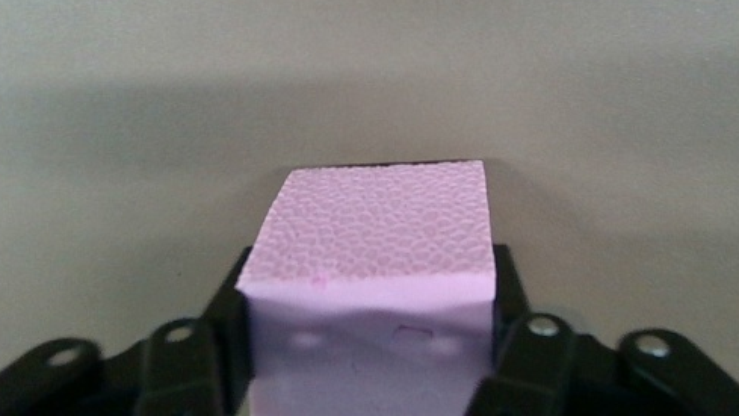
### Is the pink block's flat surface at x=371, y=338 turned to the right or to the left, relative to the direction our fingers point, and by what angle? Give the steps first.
Normal (right, down, forward): [-0.08, 0.44, -0.90]
Fingers: [0.07, -0.36, 0.93]
Result: to the left by 1°

